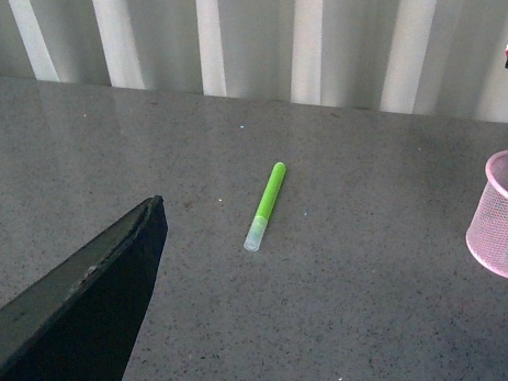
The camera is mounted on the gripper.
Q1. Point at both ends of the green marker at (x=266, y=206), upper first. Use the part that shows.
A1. (x=282, y=162) and (x=249, y=250)

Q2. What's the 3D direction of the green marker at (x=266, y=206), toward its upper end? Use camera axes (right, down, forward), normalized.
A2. (0.27, -0.65, 0.71)

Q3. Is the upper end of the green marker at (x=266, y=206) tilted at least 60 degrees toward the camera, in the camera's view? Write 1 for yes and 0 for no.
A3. 0

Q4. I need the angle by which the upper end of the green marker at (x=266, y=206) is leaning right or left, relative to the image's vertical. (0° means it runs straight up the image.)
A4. 21 degrees right

